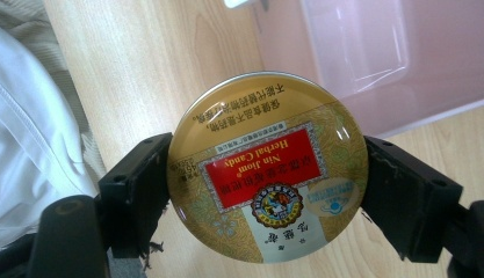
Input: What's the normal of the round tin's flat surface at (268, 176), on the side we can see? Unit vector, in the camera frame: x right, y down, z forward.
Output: x=0.00, y=0.20, z=-0.98
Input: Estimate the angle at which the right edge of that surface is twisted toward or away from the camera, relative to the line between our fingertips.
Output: 1 deg toward.
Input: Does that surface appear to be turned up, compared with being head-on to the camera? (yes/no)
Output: No.
